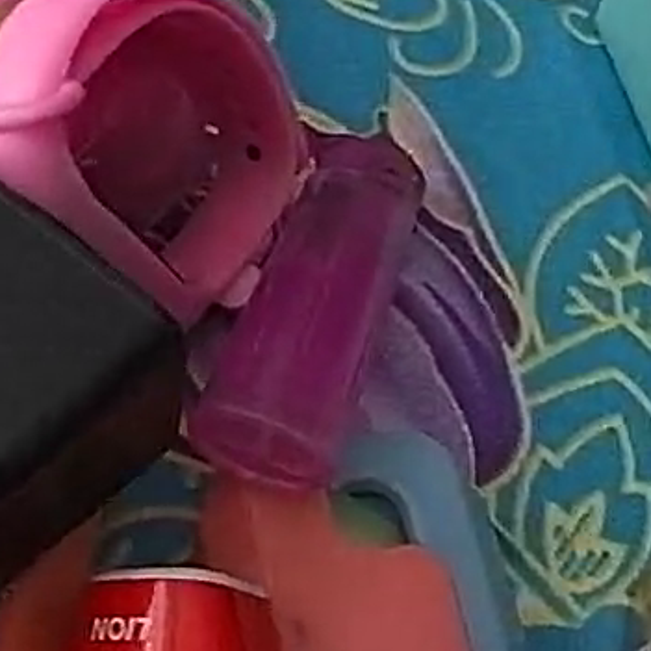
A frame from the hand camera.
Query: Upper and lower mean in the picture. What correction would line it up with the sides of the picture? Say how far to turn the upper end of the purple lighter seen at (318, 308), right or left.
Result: turn it left by 22 deg
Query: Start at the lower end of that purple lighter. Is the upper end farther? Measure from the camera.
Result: yes
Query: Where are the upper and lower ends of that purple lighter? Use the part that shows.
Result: (387, 136) and (245, 479)
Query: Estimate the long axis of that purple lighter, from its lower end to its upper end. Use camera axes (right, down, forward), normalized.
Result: x=0.24, y=-0.59, z=0.77
